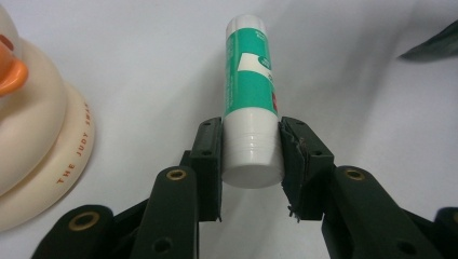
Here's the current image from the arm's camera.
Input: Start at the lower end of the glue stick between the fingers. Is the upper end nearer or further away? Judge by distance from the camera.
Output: Further away.
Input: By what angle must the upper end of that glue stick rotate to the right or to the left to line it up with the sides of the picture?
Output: Turn it 1° right.
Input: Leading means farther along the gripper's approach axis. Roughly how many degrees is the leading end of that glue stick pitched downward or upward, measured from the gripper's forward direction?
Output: 41° up.
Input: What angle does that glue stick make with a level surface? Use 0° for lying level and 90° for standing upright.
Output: 5°.
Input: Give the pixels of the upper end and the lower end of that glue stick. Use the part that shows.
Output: <247, 15> and <251, 188>
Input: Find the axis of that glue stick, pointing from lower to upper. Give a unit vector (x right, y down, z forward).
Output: x=0.03, y=-0.85, z=0.53
